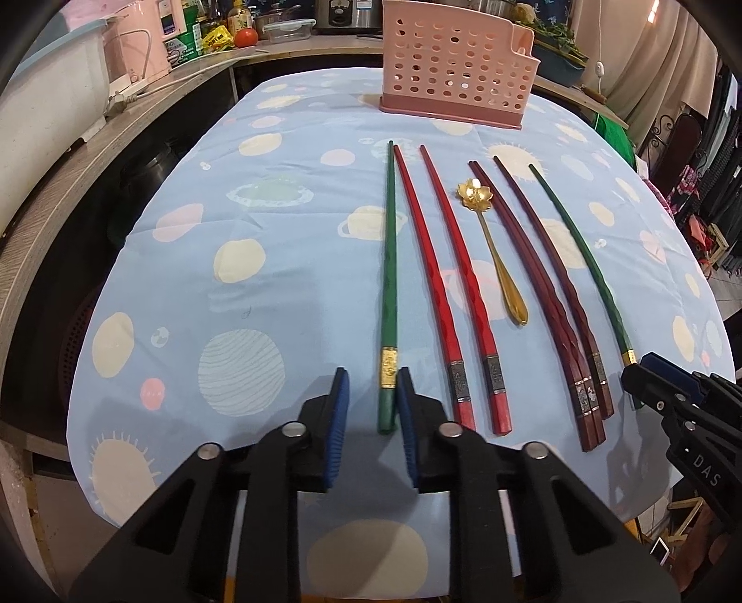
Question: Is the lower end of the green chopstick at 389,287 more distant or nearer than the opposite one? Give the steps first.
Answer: Ends: lower 385,434; upper 390,140
Axis, upper to lower (right, down, forward): (-0.05, 0.86, -0.51)
Result: nearer

